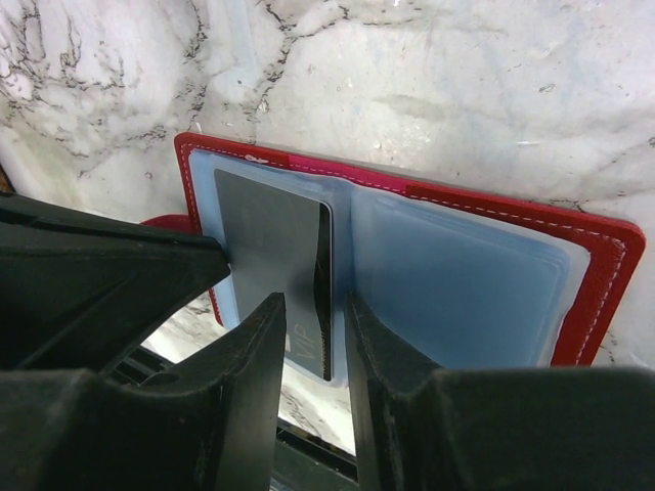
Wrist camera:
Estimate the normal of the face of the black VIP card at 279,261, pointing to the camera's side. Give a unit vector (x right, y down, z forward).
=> (-0.58, 0.42, -0.70)
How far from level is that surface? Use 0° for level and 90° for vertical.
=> 4°.
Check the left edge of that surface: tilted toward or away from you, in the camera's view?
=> Away.
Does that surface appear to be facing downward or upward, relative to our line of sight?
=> Down.
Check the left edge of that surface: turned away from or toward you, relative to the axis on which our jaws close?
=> Away.
